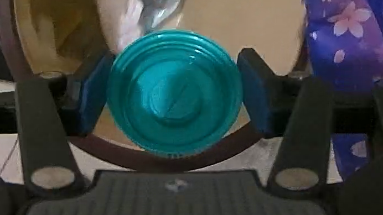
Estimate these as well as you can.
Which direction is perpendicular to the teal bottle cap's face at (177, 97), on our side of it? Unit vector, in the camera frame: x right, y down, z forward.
[0.05, 0.07, -1.00]
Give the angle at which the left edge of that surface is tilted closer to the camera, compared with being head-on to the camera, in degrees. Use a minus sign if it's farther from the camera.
1
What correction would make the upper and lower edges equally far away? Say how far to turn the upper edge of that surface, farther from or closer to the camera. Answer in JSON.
{"turn": "farther", "degrees": 3}
